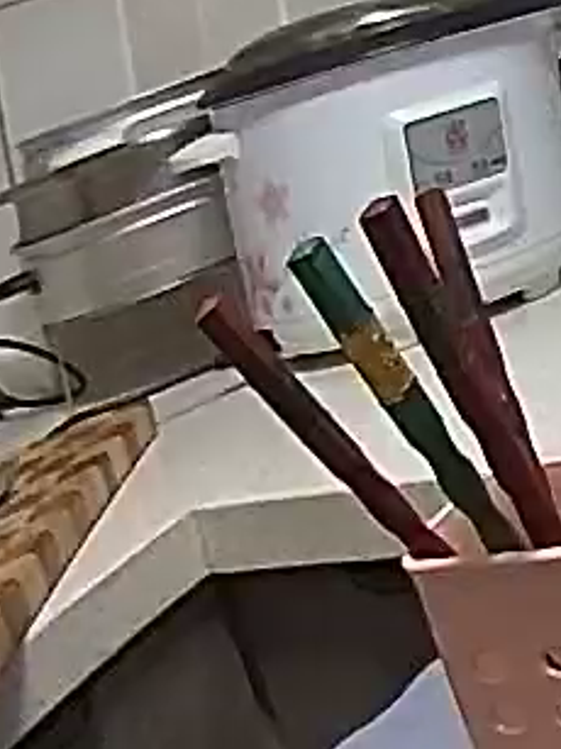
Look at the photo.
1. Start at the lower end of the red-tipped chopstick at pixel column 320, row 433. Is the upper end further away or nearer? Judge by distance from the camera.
Nearer.
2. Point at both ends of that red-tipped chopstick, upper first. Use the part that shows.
column 204, row 303 and column 440, row 562
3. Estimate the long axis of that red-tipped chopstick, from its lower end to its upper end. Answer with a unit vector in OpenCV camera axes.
x=-0.68, y=-0.71, z=-0.21
